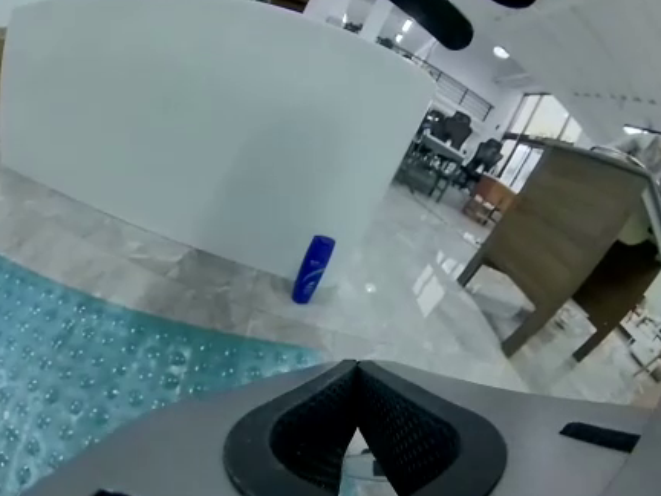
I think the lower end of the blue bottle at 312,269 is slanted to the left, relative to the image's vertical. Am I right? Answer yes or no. Yes
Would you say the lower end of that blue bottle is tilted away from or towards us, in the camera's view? Away
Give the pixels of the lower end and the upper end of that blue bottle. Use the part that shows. 297,303 and 327,236
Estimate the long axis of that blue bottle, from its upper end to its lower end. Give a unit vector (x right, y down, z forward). [-0.39, 0.84, 0.38]
